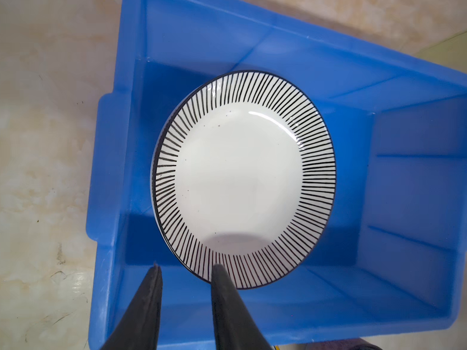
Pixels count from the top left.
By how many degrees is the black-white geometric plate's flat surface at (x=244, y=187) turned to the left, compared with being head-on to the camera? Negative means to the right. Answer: -33
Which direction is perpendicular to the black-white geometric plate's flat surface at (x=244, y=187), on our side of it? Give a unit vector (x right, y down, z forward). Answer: (0.50, 0.06, -0.87)
